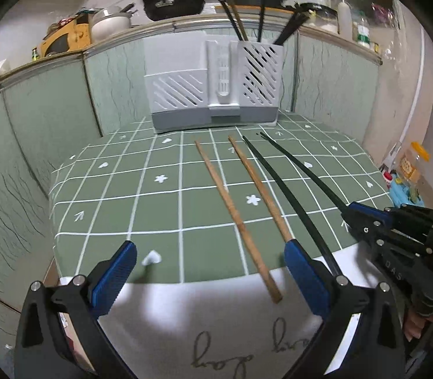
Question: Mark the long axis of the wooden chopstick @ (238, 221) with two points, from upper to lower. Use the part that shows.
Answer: (195, 140) and (278, 302)

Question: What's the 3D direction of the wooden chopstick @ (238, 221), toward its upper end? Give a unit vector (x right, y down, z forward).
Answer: x=-0.32, y=-0.65, z=0.68

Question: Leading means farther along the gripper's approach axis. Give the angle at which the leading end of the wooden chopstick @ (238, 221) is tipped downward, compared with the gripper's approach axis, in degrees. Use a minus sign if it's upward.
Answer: -29

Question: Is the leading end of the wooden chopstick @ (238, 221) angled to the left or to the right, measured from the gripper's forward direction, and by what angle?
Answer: 19 degrees left

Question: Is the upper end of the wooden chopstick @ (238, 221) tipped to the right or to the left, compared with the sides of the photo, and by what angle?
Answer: 27 degrees left

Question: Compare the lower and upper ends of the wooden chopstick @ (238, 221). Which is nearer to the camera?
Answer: lower

